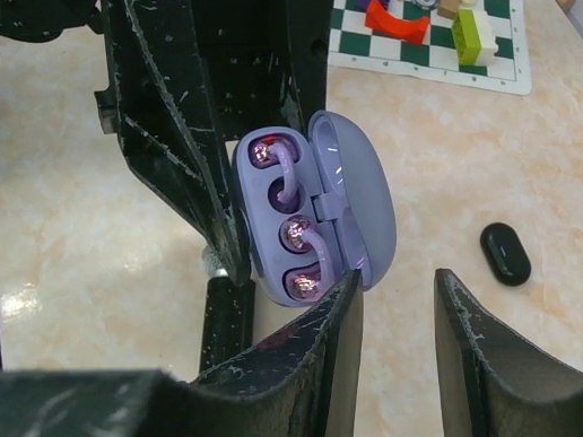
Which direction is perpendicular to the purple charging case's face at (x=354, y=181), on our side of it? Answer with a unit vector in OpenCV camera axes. x=-0.22, y=-0.11, z=-0.97
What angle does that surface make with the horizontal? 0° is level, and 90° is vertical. 22 degrees
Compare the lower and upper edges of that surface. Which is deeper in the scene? The upper edge
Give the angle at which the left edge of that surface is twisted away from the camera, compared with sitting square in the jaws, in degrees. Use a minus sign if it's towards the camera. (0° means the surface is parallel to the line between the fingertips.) -1
